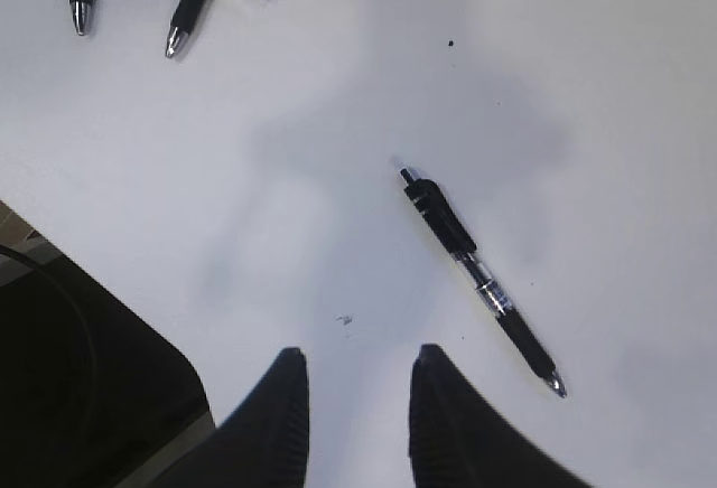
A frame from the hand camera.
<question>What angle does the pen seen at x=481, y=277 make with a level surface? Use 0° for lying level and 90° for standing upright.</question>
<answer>0°</answer>
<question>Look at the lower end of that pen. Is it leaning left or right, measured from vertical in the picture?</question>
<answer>right</answer>
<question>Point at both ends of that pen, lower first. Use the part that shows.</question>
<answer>x=563, y=397 and x=405, y=167</answer>
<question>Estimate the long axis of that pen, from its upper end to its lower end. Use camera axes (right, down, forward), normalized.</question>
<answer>x=0.56, y=0.83, z=-0.02</answer>
